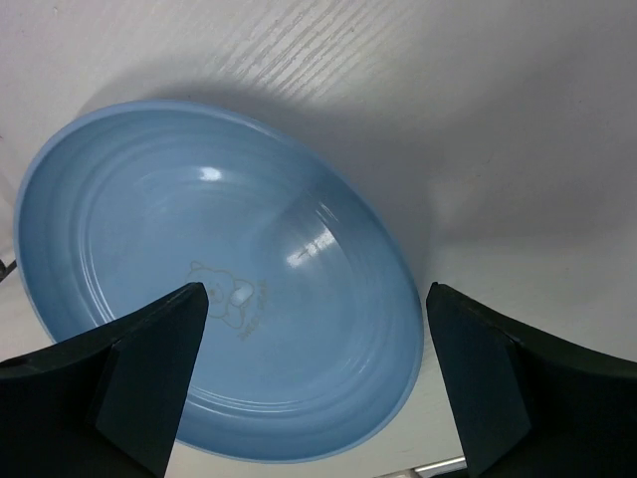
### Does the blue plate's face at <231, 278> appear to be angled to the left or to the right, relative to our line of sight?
Left.

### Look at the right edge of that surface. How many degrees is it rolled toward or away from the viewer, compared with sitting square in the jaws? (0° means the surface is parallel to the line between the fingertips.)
Toward by 12°.

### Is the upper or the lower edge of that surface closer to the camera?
Upper.

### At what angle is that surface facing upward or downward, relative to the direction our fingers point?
Up by 22°.

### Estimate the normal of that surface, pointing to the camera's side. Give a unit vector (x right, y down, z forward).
(-0.21, 0.45, -0.87)

